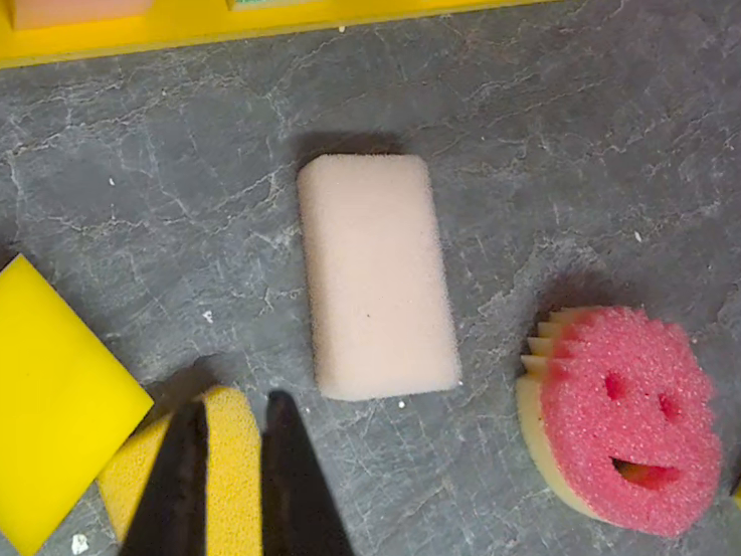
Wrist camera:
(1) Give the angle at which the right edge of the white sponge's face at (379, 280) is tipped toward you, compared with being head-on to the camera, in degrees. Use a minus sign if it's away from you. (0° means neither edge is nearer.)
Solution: -27
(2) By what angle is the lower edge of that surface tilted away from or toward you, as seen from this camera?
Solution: 5° toward
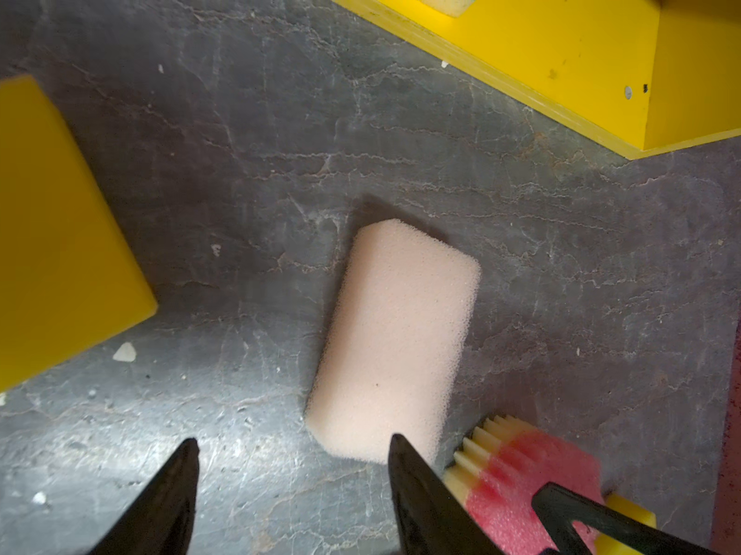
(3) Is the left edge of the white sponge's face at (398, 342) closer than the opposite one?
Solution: yes
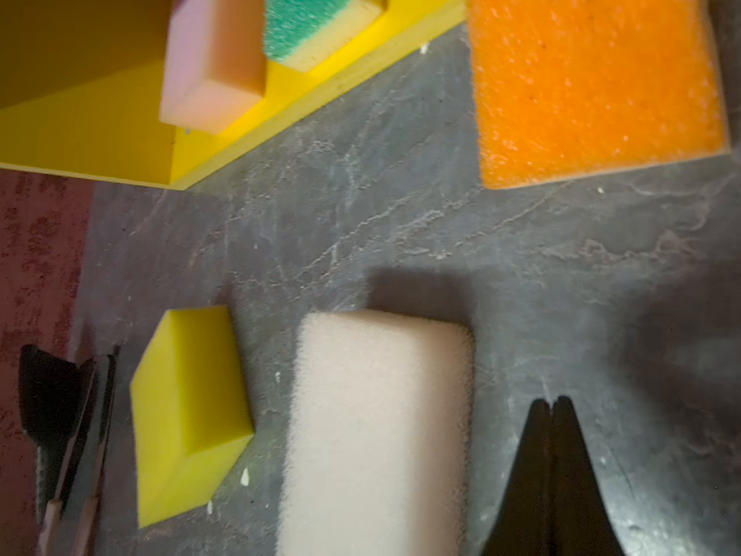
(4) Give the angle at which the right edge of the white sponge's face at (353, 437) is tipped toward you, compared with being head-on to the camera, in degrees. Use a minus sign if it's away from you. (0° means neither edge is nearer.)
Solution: 58
